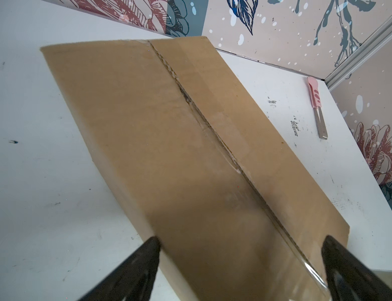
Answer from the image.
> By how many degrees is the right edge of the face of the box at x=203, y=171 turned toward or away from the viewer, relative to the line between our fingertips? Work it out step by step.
Normal (right, down, forward): x=0.22, y=-0.44, z=-0.87
Line between the fingertips: x=0.97, y=0.00, z=-0.24
Result: 25° away from the viewer
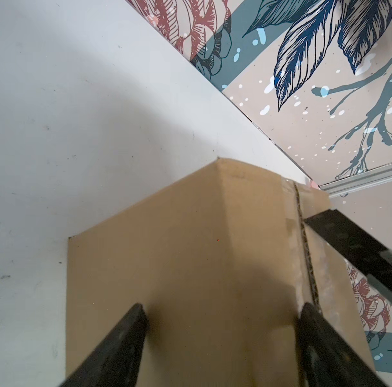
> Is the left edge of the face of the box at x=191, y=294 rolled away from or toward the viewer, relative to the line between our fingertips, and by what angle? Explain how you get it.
Normal (right, down, forward): x=-0.71, y=-0.11, z=-0.70
Line between the fingertips: x=1.00, y=0.00, z=-0.10
Result: 39° away from the viewer
